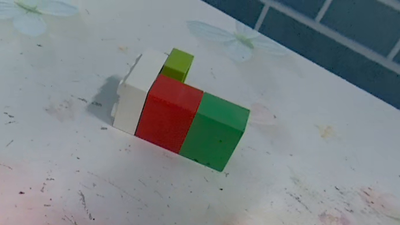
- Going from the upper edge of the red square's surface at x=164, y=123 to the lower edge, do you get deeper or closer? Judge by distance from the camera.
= Deeper.
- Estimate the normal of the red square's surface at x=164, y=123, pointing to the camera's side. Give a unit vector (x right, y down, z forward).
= x=-0.15, y=0.39, z=-0.91
